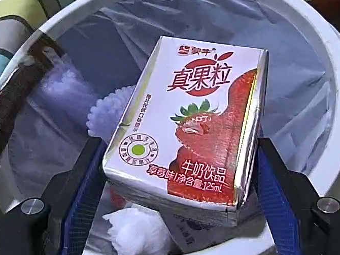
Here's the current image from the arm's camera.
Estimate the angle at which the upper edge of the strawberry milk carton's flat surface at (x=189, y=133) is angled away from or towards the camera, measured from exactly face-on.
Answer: Away by 27°.
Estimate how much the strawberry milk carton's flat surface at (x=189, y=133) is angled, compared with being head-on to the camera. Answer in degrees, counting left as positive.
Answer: 6
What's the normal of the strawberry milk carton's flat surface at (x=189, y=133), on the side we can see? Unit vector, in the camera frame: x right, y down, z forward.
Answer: [-0.14, -0.48, -0.87]
